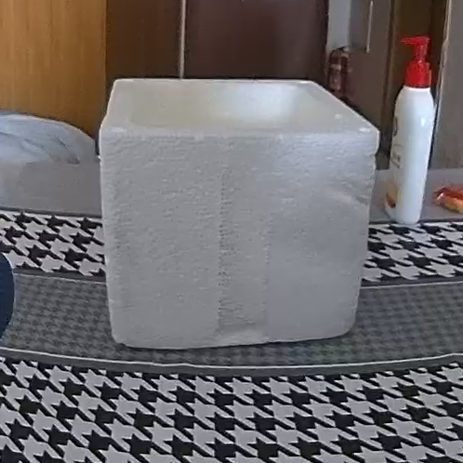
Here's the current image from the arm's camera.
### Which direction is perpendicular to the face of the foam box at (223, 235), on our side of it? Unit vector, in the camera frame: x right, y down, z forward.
[0.13, 0.45, -0.88]

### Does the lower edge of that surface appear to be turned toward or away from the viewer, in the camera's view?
Away

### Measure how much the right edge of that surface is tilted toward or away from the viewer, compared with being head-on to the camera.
8° away

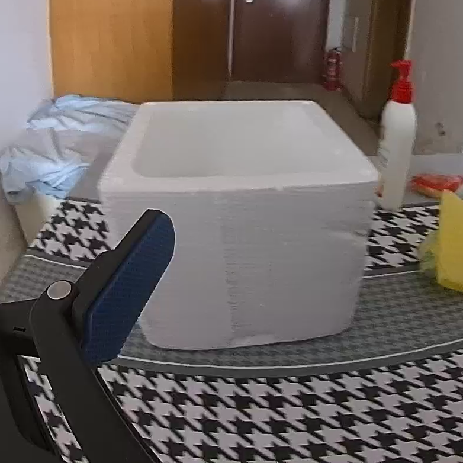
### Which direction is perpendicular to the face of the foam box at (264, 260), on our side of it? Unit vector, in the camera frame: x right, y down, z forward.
[0.07, 0.61, -0.79]

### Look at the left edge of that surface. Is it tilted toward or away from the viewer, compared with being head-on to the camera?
Toward

